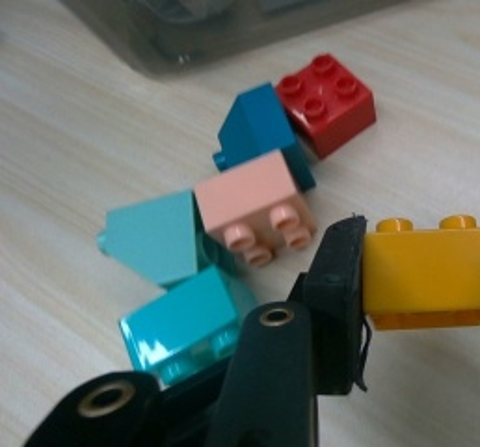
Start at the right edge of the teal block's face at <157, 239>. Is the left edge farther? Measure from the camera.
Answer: yep
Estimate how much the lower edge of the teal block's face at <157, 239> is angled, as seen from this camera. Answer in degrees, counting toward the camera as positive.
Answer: 26
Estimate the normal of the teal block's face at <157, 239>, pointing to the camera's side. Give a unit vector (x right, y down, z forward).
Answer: (-0.37, -0.41, -0.83)
